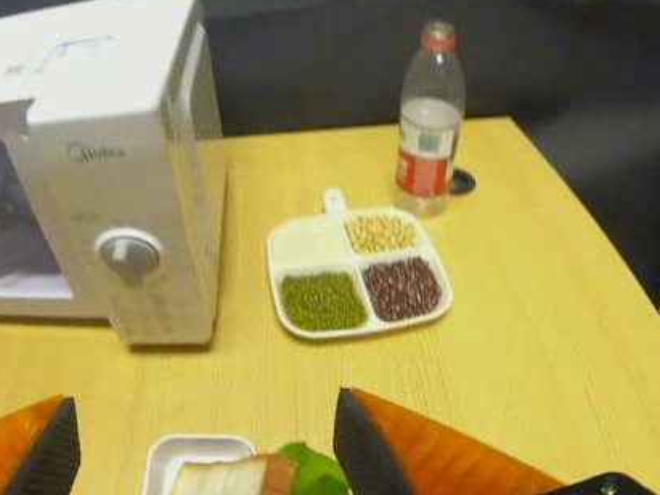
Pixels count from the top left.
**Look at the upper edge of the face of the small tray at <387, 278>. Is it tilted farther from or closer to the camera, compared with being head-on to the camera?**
farther from the camera

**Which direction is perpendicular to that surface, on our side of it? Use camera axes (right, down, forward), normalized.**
(-0.01, -0.71, -0.71)

